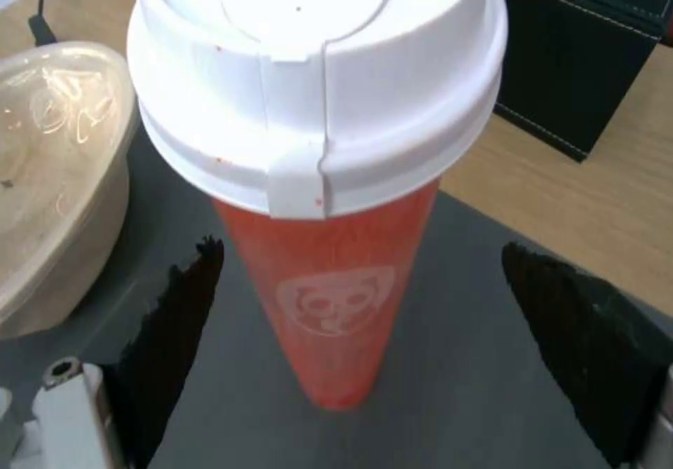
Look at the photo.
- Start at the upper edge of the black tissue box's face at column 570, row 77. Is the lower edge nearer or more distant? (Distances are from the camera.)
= more distant
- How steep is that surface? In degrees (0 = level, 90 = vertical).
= 88°
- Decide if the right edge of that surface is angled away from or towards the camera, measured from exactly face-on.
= towards
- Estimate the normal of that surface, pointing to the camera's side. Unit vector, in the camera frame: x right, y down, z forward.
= x=-0.61, y=0.66, z=-0.45
